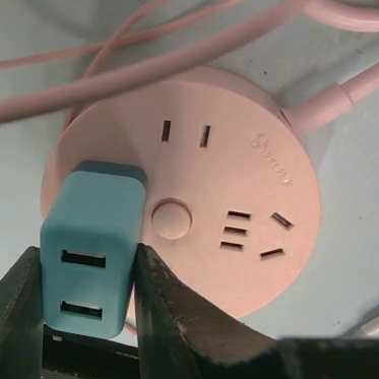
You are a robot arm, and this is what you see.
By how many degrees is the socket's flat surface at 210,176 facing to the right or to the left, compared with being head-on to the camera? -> to the left by 1°
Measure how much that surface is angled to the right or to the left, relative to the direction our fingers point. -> to the left by 16°
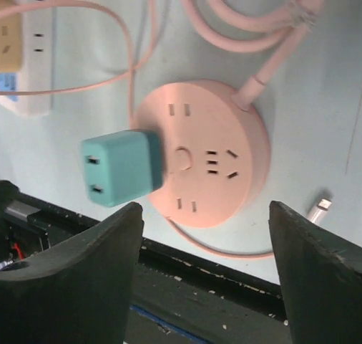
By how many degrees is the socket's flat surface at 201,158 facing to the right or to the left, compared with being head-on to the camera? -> to the left by 34°
